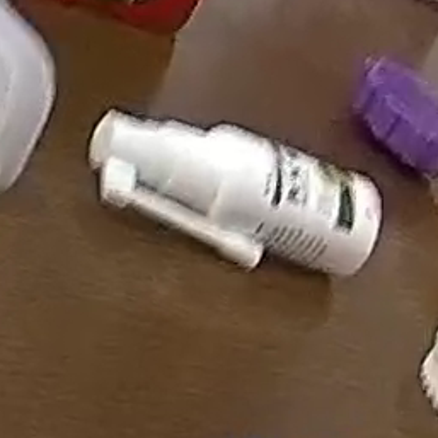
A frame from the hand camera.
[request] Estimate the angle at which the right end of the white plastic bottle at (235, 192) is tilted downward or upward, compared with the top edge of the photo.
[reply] 17 degrees downward
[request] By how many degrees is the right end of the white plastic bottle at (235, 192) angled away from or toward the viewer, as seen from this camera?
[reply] 28 degrees away from the viewer
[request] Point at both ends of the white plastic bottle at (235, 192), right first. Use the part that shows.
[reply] (378, 238) and (89, 151)
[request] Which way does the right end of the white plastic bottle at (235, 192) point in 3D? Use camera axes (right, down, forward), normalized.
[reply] x=0.87, y=0.22, z=0.45
